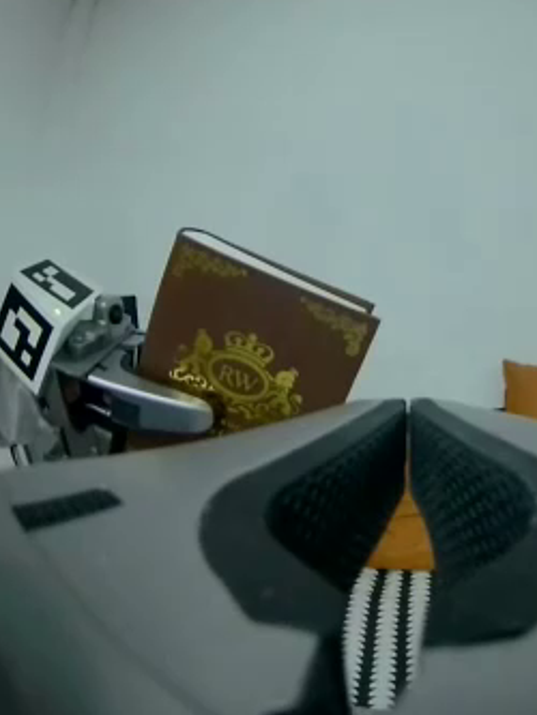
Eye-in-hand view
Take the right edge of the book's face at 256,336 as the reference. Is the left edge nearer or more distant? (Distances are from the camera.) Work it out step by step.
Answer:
Normal (right, down, forward): (-0.25, 0.40, -0.88)
Result: More distant
